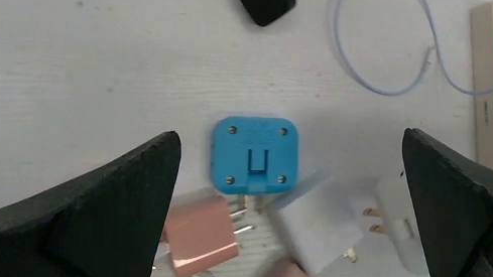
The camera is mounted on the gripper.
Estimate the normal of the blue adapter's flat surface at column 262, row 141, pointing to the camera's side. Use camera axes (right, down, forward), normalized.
(0.26, -0.01, -0.97)
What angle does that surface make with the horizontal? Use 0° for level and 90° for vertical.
0 degrees.
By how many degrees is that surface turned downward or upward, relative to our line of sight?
0 degrees.
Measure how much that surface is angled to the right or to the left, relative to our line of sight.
17 degrees right.
